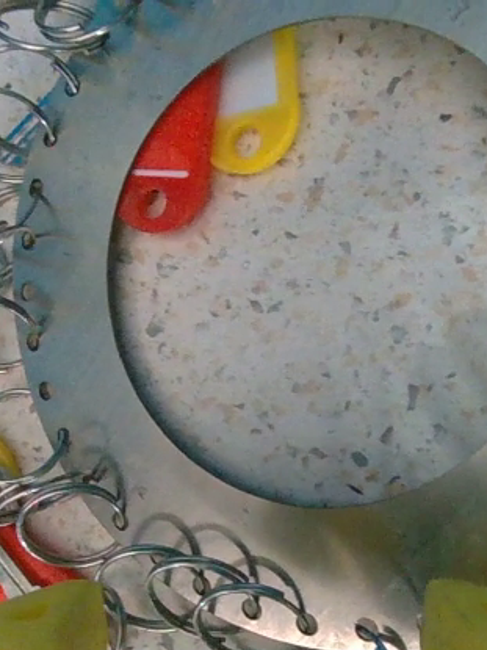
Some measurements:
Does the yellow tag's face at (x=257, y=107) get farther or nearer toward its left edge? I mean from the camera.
Farther.
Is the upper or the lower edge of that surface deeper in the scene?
Upper.
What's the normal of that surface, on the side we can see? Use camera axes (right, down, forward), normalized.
(-0.47, -0.07, -0.88)
